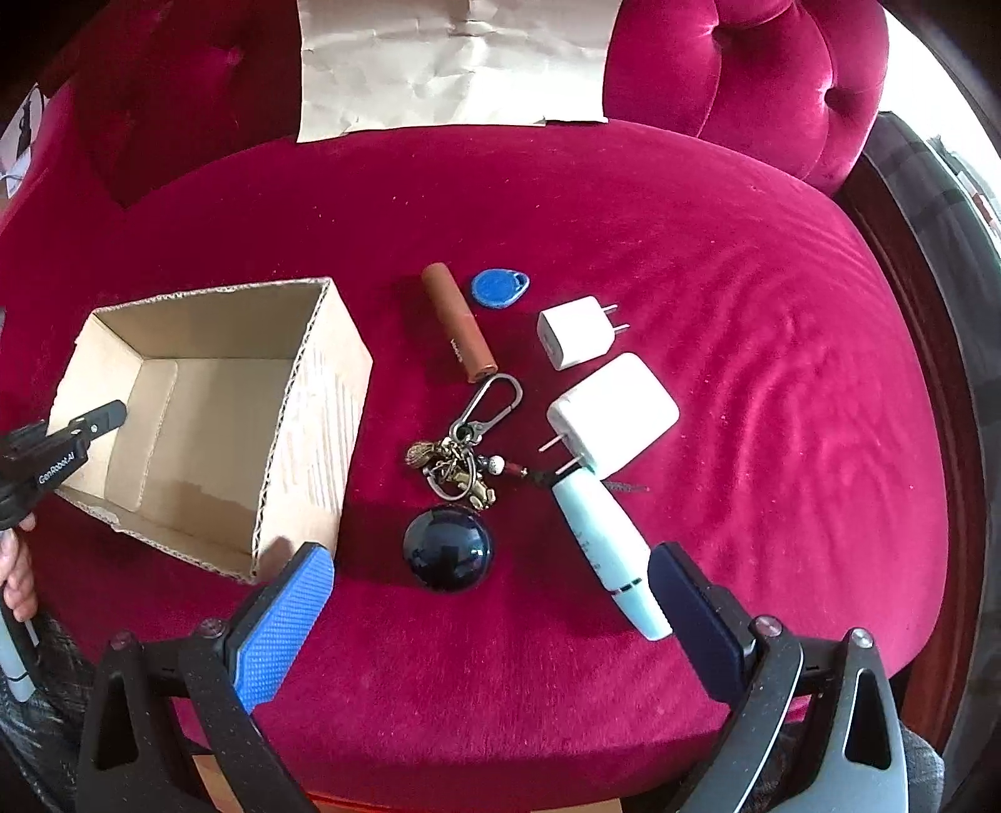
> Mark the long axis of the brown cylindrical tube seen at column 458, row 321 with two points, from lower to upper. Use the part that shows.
column 485, row 378 and column 430, row 264
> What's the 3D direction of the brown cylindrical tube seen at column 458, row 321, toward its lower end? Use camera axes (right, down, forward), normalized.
x=0.41, y=0.87, z=-0.26
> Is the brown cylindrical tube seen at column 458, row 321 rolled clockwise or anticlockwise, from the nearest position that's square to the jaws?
anticlockwise
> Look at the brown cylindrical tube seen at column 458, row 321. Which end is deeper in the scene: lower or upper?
upper
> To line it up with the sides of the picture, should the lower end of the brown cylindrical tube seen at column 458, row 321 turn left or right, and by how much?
turn it left by 26°
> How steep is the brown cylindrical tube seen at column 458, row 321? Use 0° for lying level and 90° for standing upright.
2°
